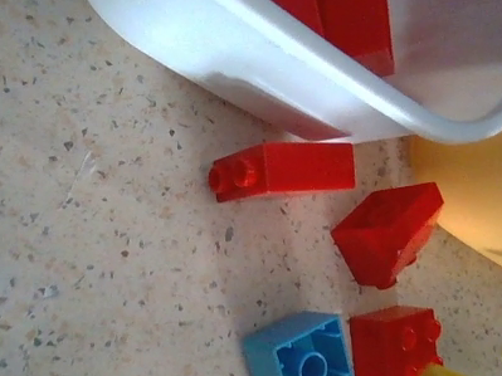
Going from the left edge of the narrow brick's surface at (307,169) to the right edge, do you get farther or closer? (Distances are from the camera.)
Farther
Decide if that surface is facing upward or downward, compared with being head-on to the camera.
Up
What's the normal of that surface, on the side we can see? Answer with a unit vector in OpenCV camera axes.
(0.55, -0.09, -0.83)
